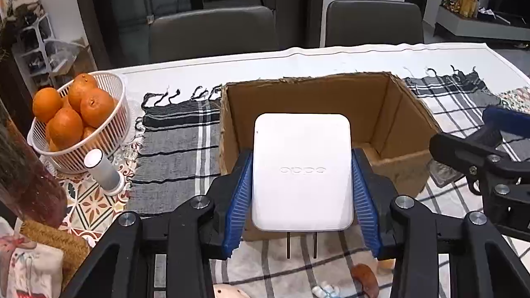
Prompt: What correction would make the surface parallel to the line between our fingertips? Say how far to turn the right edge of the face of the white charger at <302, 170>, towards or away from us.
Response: turn it 4 degrees towards us

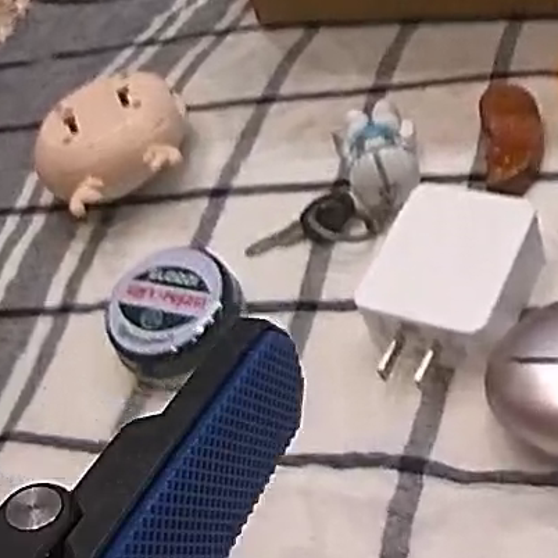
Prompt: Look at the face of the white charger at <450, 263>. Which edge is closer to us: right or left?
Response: the right edge

